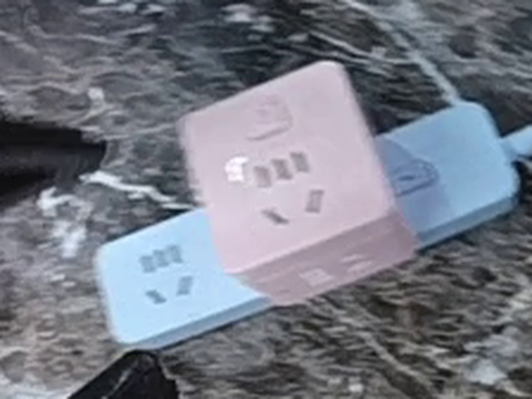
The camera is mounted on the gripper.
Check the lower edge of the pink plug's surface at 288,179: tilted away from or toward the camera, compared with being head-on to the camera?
Toward.

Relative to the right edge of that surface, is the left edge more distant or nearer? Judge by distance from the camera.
More distant.

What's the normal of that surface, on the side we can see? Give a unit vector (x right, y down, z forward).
(-0.29, -0.29, -0.91)

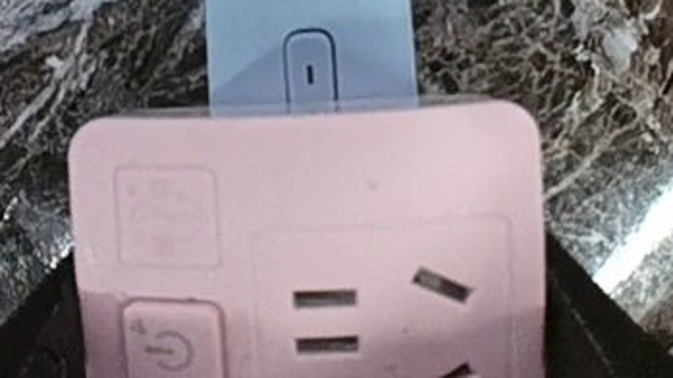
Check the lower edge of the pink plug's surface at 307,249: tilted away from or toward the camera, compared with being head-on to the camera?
Away.

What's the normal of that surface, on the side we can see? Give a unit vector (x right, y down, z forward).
(0.03, 0.18, -0.98)

